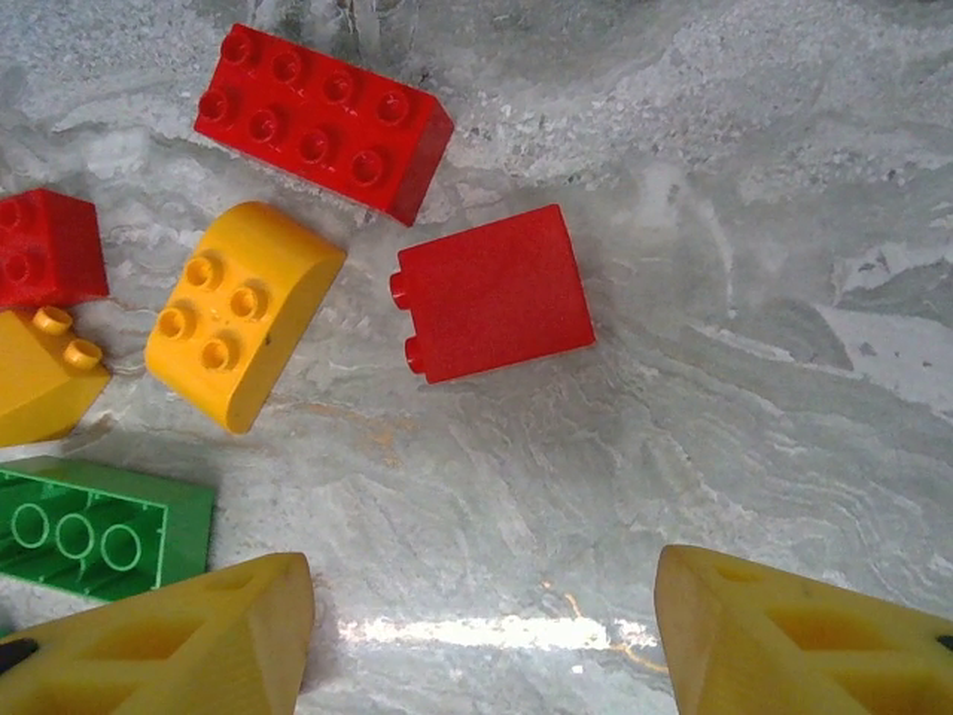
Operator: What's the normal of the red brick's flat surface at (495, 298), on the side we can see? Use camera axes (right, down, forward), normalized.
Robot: [-0.21, 0.00, -0.98]
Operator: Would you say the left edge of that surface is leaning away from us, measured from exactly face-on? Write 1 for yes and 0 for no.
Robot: 1
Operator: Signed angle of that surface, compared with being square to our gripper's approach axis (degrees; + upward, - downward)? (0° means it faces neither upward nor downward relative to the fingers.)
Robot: 25
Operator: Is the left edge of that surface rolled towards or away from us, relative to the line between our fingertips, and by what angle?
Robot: away by 12 deg
